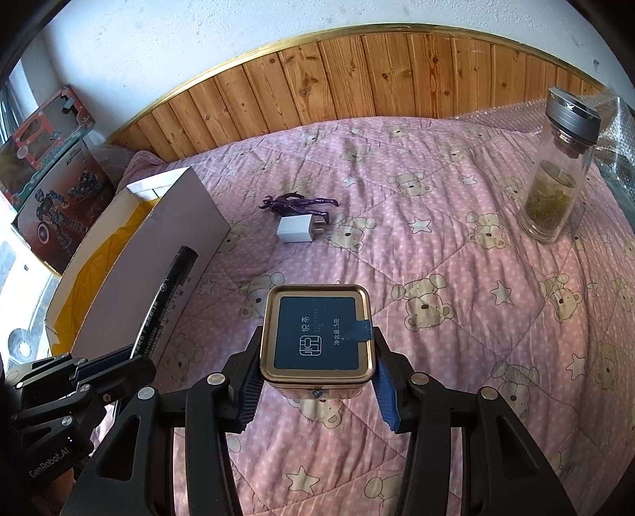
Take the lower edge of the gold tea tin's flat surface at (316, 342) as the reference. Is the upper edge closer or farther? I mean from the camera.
farther
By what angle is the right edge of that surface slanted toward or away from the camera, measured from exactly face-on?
toward by 2 deg
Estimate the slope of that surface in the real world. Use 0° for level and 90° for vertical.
12 deg
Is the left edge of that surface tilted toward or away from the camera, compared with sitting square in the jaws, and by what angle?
away by 2 deg
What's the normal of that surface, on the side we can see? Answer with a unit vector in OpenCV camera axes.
x=-0.04, y=-0.64, z=-0.76
